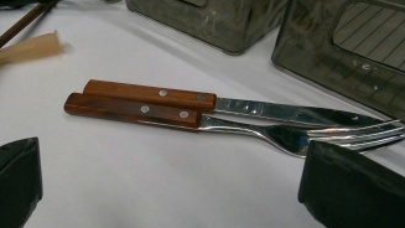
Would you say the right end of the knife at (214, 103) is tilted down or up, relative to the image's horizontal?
Down
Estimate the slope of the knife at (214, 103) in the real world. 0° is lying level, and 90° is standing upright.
3 deg
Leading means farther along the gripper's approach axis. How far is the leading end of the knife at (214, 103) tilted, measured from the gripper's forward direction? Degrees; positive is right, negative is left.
-74
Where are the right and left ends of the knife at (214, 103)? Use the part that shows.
(380, 126) and (84, 84)
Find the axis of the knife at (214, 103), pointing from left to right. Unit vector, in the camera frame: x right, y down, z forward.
(0.99, 0.16, -0.02)
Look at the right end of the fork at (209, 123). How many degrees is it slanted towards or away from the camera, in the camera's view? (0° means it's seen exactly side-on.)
0 deg
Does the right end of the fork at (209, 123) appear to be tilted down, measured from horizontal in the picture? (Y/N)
Y
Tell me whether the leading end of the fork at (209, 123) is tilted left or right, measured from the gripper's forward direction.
Left
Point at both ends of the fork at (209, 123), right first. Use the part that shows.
(401, 152) and (65, 102)
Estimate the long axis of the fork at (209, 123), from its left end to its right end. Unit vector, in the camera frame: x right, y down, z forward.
(0.99, 0.15, -0.03)
